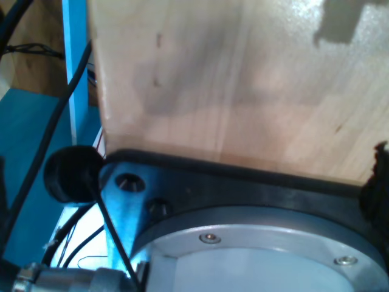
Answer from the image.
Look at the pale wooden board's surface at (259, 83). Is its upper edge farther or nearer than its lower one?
Nearer
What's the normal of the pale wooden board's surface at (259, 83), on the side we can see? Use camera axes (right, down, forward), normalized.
x=-0.11, y=0.70, z=-0.71
